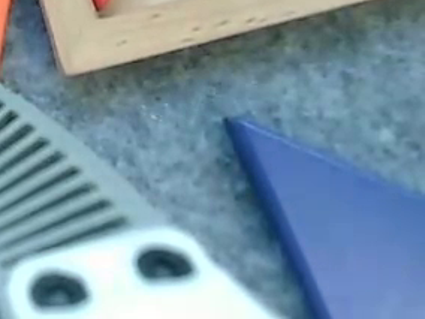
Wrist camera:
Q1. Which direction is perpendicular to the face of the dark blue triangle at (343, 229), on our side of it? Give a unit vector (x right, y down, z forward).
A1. x=0.29, y=0.05, z=-0.96

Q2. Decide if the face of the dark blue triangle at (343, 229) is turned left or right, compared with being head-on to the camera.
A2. Right

